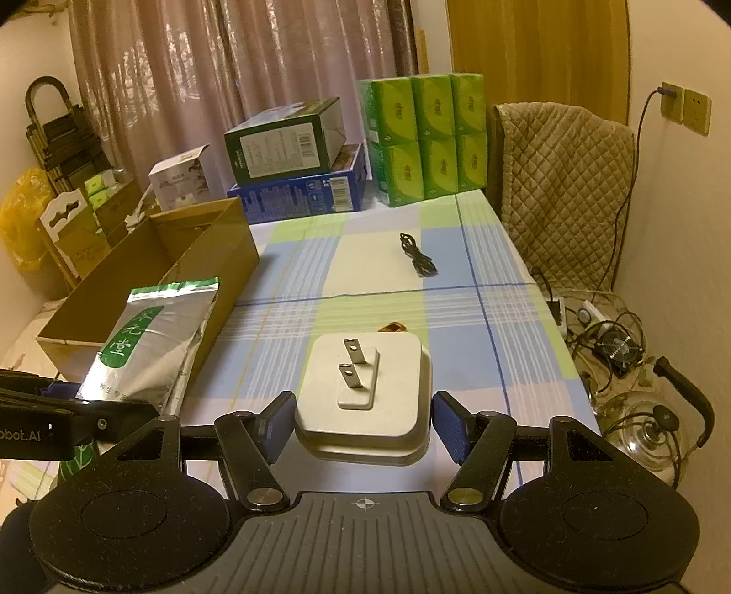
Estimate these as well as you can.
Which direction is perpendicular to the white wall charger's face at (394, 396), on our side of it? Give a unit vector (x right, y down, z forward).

(-0.17, -0.69, -0.70)

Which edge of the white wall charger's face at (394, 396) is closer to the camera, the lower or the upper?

The lower edge

